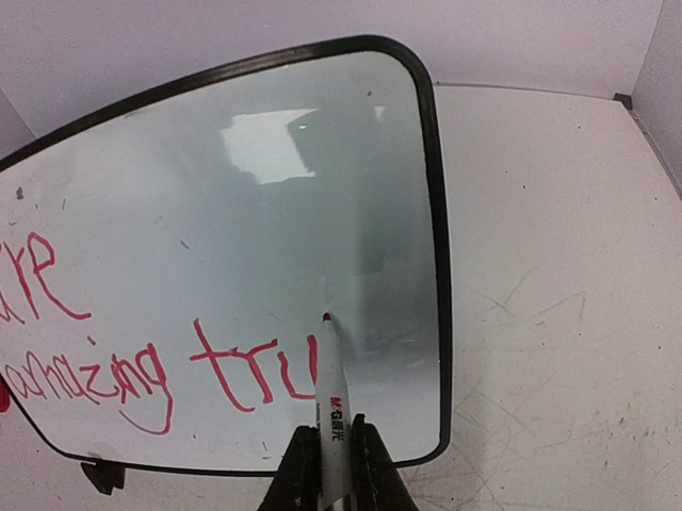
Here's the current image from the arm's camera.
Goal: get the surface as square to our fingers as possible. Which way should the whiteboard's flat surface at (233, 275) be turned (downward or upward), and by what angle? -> Turn it down by 3°.
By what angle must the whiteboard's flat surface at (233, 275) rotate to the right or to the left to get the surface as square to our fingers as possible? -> Turn it right by 1°.
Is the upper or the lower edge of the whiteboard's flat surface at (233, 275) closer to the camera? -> Upper.
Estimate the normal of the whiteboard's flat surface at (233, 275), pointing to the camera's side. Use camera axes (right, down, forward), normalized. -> (0.00, 0.40, -0.92)
